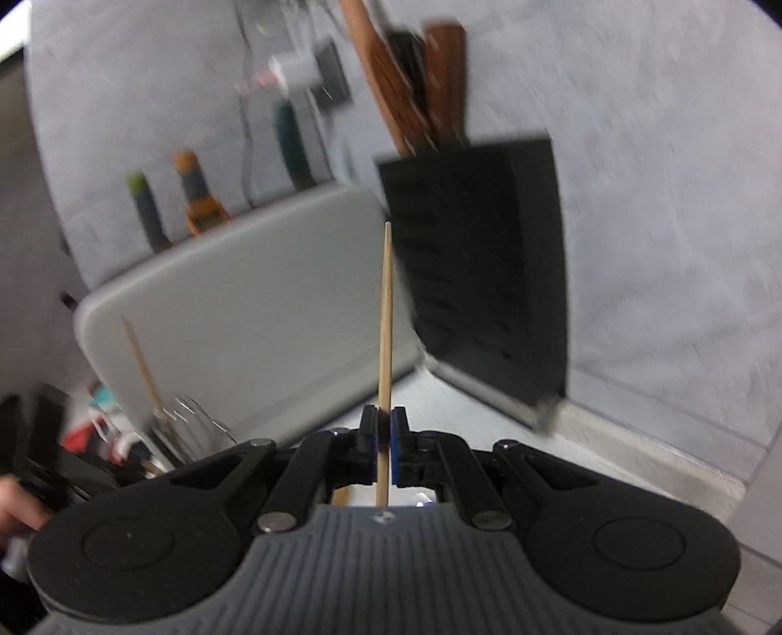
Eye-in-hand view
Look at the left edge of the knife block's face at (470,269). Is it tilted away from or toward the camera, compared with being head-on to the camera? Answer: Away.
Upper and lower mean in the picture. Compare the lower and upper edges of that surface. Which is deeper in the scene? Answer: Lower.
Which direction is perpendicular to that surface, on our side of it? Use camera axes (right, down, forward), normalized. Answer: x=-0.80, y=0.44, z=-0.42
